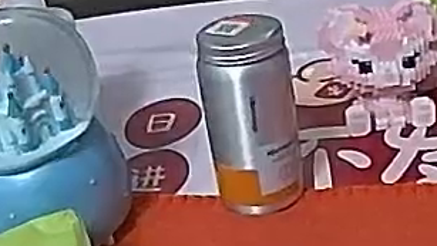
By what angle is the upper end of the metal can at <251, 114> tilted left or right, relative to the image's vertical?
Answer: Left by 11 deg.
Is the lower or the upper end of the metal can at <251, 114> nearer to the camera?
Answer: Upper.
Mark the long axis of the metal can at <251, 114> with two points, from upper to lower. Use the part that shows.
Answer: <232, 16> and <270, 212>
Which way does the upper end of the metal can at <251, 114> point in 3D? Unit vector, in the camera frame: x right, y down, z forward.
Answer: x=-0.20, y=-0.89, z=-0.40
